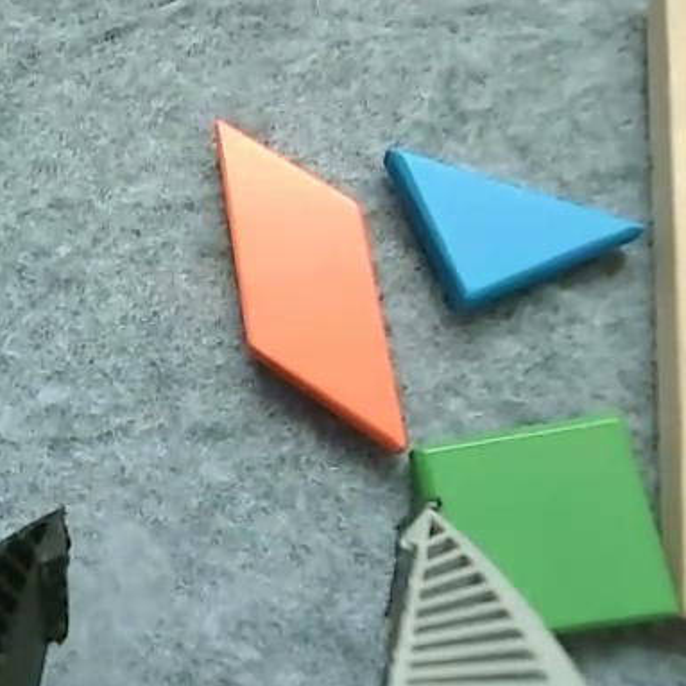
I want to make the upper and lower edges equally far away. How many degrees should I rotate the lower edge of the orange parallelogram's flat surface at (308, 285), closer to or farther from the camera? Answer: Turn it farther from the camera by 20 degrees
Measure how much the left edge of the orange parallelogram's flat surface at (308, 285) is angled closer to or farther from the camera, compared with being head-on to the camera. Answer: Closer by 3 degrees
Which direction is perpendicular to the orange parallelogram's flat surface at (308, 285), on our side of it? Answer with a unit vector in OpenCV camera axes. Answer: [0.09, -0.28, -0.95]
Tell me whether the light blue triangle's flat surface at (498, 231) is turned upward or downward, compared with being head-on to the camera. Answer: Up
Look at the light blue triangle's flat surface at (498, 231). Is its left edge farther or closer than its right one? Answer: Closer
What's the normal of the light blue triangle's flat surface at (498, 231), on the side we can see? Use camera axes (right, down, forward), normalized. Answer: [0.09, -0.27, -0.96]
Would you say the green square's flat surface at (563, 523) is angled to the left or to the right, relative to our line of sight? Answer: Right
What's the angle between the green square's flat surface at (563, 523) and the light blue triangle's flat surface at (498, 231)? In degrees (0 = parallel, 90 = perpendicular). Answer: 1 degree
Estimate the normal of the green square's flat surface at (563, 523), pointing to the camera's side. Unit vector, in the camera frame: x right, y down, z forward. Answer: [0.09, -0.28, -0.95]
